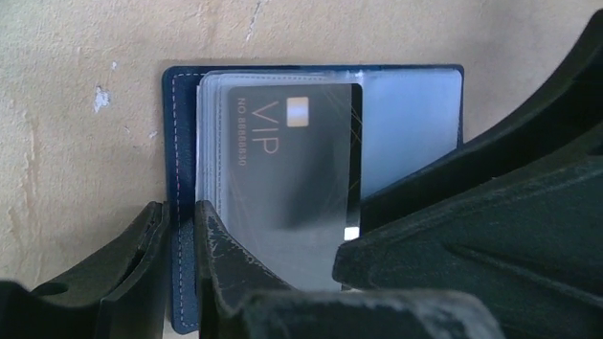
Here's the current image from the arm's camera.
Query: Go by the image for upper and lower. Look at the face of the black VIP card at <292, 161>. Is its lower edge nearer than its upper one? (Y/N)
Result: N
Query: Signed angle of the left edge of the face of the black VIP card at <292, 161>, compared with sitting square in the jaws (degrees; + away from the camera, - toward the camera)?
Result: -22
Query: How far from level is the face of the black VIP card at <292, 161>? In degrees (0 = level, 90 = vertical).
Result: 1 degree
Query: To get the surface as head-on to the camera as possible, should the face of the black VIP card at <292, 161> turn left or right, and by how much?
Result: turn it left by 35 degrees
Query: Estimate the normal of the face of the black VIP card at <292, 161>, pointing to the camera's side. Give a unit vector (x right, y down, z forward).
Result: [0.58, 0.17, -0.80]
